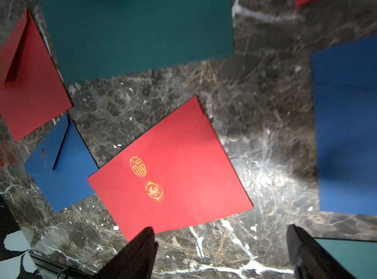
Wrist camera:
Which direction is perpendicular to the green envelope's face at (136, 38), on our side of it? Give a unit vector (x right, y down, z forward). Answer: [-0.53, 0.28, -0.80]
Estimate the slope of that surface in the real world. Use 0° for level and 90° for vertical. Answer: 0 deg
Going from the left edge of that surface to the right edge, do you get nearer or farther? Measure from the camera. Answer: Nearer
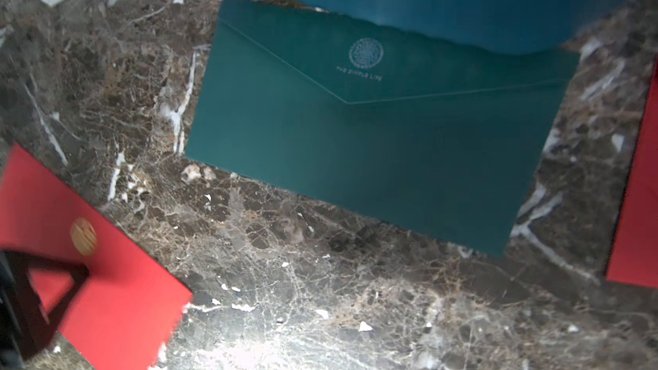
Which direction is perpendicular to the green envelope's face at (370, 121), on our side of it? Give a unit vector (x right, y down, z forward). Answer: [-0.06, -0.15, -0.99]
